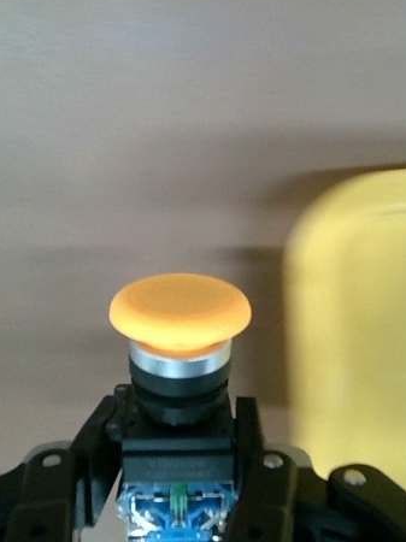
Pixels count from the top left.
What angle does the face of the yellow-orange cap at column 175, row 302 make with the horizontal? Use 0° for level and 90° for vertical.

82 deg

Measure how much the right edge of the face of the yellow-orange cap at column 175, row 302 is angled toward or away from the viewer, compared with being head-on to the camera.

4 deg toward

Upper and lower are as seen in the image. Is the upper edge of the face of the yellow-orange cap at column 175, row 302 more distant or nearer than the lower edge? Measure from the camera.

More distant

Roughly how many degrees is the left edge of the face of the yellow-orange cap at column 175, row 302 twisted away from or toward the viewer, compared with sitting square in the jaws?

0 deg

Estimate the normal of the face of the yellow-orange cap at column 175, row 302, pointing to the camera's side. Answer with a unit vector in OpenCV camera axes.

(-0.01, -0.88, -0.48)

